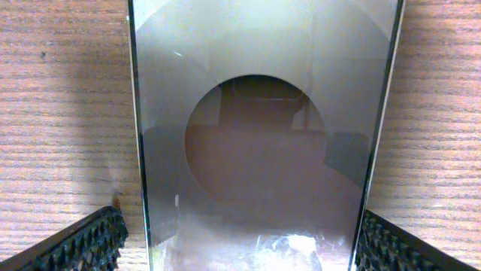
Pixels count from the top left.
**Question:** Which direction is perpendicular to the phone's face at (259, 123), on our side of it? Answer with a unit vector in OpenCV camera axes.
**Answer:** [-0.02, 0.29, -0.96]

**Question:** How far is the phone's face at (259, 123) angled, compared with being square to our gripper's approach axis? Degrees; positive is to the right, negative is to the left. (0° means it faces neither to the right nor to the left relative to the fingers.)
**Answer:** -1

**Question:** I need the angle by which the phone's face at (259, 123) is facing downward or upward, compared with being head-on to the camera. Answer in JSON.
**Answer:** {"direction": "down", "degrees": 14}

